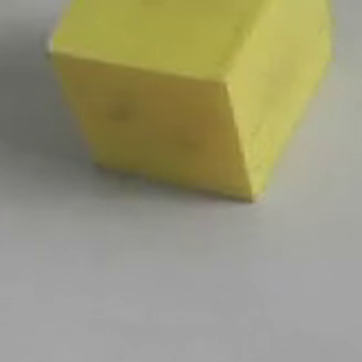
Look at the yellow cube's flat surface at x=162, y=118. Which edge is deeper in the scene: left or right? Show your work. Normal (right, down, forward): x=-0.40, y=0.79, z=-0.46
Result: left
